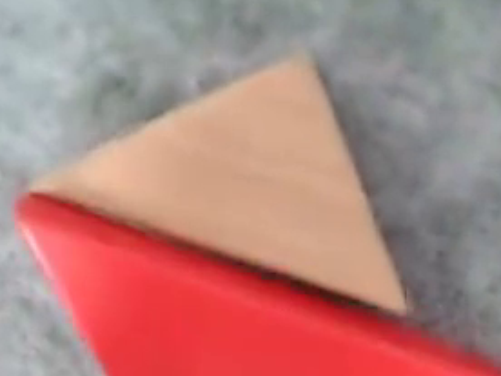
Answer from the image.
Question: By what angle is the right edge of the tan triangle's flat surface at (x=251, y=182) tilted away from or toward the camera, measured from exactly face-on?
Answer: toward the camera by 7°

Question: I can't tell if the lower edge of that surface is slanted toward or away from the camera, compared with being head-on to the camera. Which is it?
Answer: away from the camera

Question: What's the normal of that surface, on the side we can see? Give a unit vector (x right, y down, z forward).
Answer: x=-0.12, y=0.31, z=-0.94

